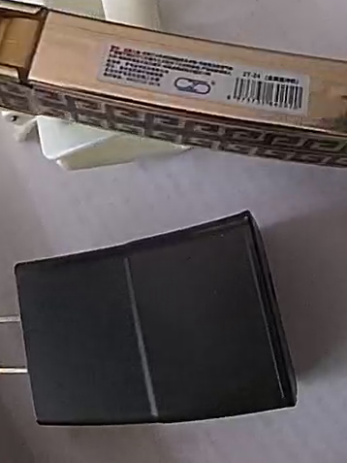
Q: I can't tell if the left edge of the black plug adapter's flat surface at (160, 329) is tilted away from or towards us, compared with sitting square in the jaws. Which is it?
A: Away
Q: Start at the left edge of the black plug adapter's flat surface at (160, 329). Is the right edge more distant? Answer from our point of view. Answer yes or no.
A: No
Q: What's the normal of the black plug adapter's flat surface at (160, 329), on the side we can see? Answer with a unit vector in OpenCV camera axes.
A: (-0.23, -0.11, -0.97)
